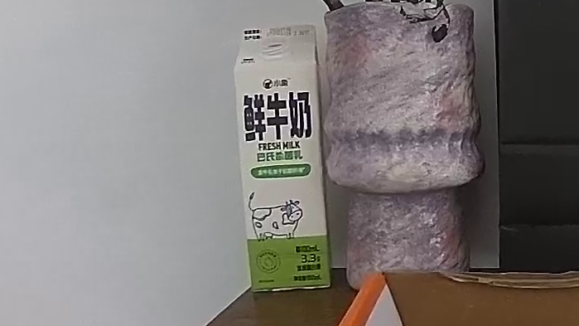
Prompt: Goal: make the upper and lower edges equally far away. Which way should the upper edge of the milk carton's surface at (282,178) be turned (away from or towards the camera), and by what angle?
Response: turn it 8 degrees away from the camera

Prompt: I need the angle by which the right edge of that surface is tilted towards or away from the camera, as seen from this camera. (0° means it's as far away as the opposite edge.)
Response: 7 degrees towards the camera

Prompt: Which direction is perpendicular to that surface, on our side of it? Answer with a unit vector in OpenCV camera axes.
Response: [-0.10, 0.11, -0.99]

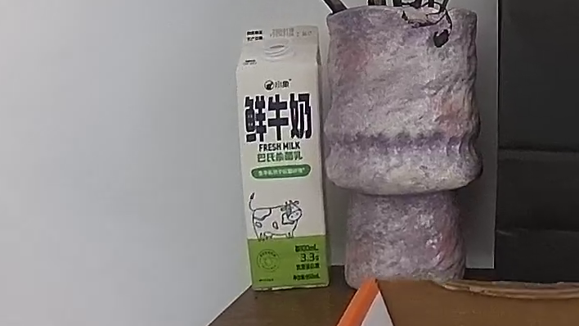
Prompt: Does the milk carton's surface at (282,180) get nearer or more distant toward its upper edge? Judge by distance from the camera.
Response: nearer

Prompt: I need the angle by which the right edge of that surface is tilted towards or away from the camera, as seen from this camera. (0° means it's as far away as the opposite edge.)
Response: 7 degrees towards the camera

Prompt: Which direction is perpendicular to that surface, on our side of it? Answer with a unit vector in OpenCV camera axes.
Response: [-0.11, 0.13, -0.98]

